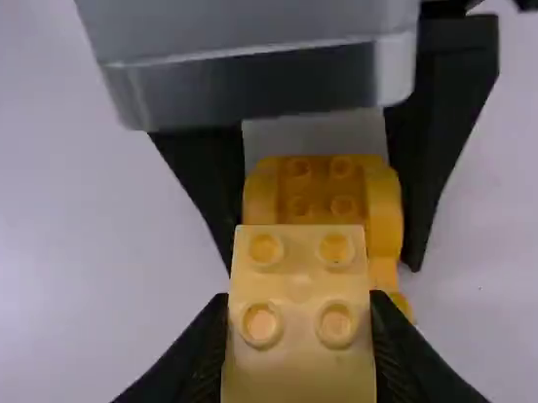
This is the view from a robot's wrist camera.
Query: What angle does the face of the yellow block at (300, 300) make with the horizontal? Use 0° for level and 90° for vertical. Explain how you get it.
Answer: Normal (right, down, forward): x=-0.10, y=-0.45, z=-0.89
Up: x=-0.12, y=-0.39, z=-0.91
Result: 4°.
